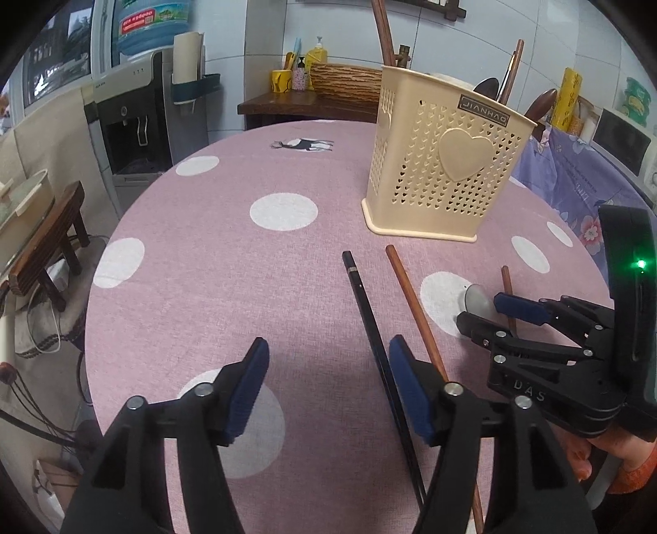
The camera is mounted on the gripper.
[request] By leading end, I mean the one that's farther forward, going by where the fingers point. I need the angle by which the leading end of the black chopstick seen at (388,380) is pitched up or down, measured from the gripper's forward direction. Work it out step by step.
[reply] Ends: upper (345,251); lower (424,507)
Axis, lower to upper (right, down, forward): x=-0.20, y=-0.74, z=0.64
Fingers: x=-0.01, y=-0.23, z=0.97
Result: up by 36 degrees
